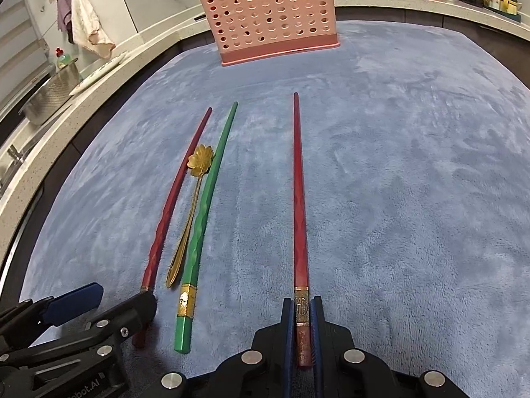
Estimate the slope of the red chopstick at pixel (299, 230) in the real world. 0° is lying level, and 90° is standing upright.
1 deg
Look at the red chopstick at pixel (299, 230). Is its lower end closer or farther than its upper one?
Closer
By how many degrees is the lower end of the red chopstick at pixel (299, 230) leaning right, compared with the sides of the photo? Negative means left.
2
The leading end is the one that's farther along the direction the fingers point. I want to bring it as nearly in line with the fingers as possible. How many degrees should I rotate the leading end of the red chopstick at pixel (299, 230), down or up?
Turn it down by 44 deg
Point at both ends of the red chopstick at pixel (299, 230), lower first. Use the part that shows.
(304, 368) and (295, 92)
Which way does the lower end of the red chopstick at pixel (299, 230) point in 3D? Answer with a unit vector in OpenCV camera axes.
x=-0.05, y=0.76, z=-0.65
